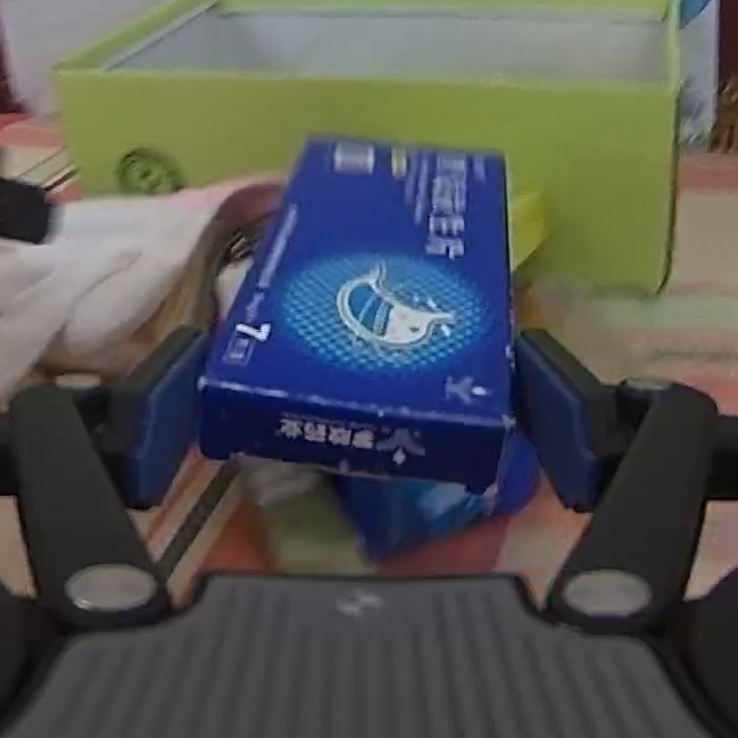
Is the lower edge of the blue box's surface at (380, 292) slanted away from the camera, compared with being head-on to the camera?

no

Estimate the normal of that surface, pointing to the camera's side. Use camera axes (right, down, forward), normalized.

[0.04, -0.72, -0.69]

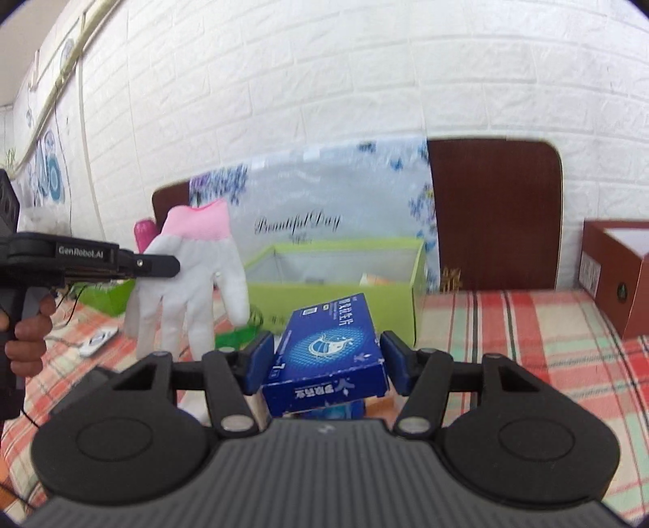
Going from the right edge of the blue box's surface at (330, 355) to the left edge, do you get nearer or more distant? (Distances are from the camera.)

more distant

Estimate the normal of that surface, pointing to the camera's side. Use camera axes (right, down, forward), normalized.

[-0.24, -0.95, -0.20]

